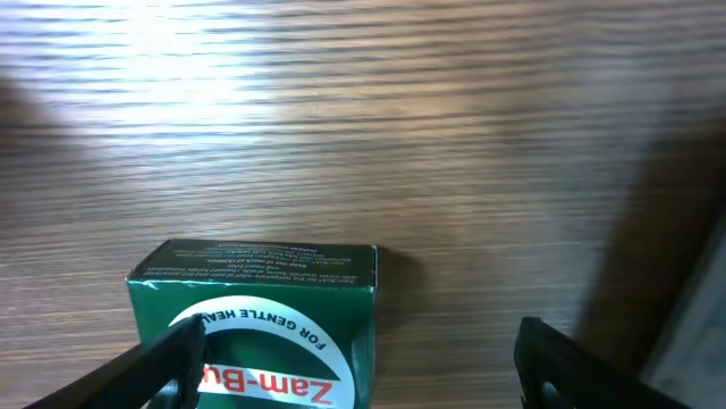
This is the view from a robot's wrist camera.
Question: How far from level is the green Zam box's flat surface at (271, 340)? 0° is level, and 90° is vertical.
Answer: 2 degrees

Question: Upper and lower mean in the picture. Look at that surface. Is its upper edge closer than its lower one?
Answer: yes

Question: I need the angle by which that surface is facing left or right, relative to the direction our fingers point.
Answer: 2 degrees left

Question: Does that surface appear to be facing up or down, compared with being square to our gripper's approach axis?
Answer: up

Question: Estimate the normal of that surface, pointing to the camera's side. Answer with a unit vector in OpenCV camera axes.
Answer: [-0.04, 0.29, -0.95]

